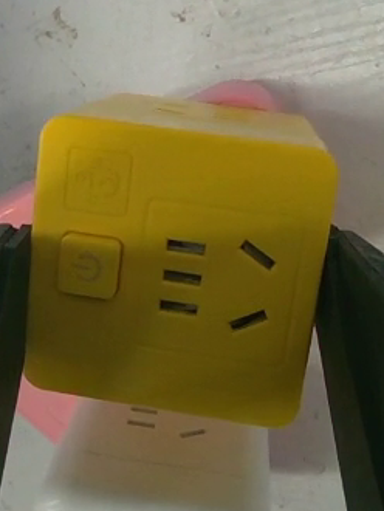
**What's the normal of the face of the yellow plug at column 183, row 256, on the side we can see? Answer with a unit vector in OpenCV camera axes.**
(-0.09, 0.30, -0.95)

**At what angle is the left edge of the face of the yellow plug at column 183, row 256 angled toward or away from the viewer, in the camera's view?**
6 deg away

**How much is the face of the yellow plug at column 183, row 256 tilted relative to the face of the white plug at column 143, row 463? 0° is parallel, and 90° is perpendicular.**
82 deg

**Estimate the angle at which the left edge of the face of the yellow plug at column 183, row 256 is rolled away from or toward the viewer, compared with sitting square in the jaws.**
6 deg away

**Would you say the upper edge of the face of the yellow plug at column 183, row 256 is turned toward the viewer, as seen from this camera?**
yes

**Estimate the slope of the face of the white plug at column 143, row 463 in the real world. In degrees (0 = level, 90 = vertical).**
86 deg

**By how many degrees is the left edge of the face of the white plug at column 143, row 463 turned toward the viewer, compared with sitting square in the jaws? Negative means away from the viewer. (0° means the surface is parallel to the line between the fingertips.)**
7

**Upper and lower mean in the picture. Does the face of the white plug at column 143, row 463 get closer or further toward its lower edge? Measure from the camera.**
closer

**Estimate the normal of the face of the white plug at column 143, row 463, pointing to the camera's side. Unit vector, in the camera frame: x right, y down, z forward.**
(0.12, -0.89, -0.44)

